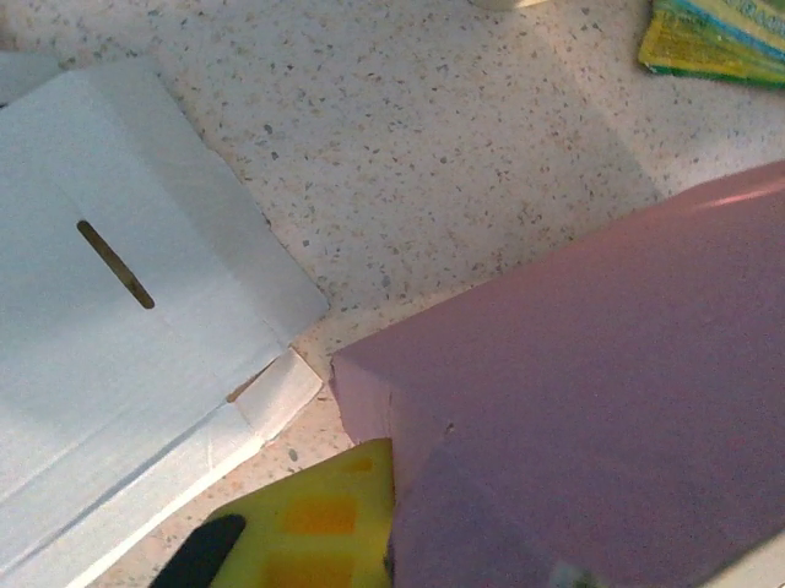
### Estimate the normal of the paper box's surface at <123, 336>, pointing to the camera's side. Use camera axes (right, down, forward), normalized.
(0.27, 0.04, -0.96)

